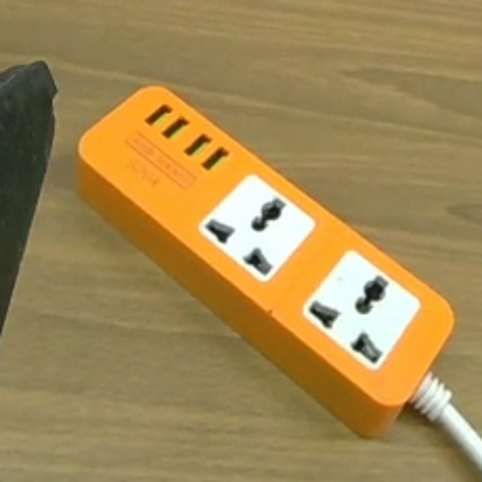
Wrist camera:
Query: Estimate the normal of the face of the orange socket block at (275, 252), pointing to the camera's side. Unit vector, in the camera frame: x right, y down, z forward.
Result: x=0.12, y=-0.46, z=-0.88
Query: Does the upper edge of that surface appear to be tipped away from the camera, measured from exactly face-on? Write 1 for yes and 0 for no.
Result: 1
